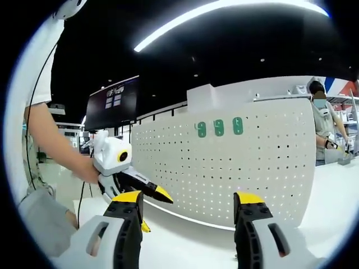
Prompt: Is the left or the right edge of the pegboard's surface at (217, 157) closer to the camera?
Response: The right edge.

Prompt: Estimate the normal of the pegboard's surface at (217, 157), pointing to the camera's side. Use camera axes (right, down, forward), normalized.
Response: [-0.61, -0.05, -0.79]

